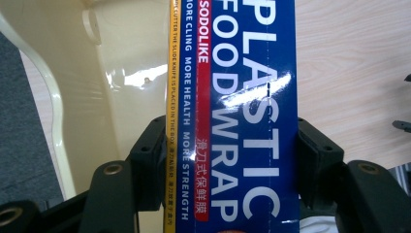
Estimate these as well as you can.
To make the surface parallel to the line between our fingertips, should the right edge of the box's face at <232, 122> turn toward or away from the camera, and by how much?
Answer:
Turn it 4 deg toward the camera.
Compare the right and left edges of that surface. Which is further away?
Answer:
The right edge.
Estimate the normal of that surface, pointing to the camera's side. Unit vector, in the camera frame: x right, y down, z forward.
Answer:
[0.07, -0.11, -0.99]
